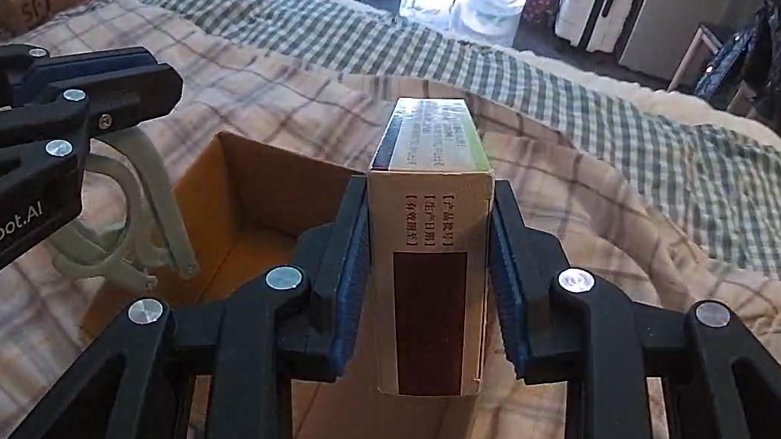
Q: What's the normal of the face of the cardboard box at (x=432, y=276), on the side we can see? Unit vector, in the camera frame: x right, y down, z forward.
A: x=-0.07, y=0.36, z=-0.93
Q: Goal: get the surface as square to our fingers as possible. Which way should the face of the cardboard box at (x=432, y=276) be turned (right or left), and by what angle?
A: 0 degrees
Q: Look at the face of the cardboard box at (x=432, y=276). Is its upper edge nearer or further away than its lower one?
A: nearer
